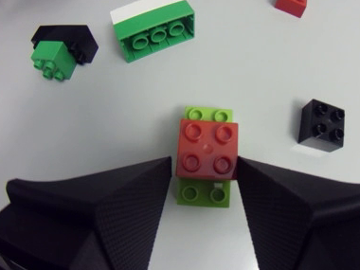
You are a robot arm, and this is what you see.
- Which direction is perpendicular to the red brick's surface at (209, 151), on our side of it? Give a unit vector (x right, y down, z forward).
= (-0.06, -0.22, -0.97)
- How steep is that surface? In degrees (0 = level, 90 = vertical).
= 3°
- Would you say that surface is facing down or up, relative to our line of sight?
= Up
